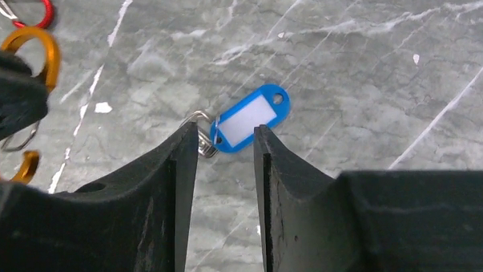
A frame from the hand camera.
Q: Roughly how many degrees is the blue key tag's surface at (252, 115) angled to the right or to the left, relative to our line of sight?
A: 8° right.
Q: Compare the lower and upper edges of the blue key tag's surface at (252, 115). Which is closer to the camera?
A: Upper.
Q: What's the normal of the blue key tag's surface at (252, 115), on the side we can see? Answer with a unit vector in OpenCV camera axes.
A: [0.10, 0.20, -0.97]
